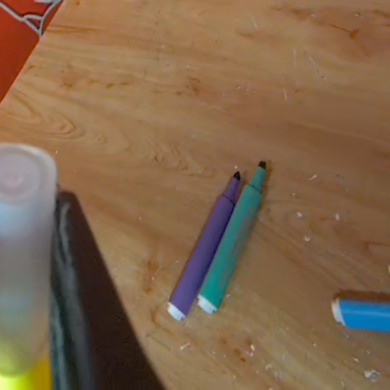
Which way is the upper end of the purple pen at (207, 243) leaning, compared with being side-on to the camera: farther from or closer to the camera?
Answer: Farther
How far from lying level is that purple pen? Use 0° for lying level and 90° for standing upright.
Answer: 0 deg
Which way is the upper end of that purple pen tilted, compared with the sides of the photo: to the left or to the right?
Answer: Right
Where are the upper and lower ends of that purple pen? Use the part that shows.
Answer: (238, 173) and (174, 317)
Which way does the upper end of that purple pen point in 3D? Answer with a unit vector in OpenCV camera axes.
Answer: (0.49, -0.85, 0.21)
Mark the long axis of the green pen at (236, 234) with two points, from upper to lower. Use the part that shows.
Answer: (264, 162) and (205, 311)
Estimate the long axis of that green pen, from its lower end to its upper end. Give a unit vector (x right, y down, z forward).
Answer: (0.47, -0.85, 0.24)
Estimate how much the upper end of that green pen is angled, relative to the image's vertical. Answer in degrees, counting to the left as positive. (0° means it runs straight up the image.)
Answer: -22
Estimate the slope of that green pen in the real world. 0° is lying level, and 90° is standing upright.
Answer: 1 deg
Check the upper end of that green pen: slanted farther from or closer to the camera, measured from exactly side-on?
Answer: Farther
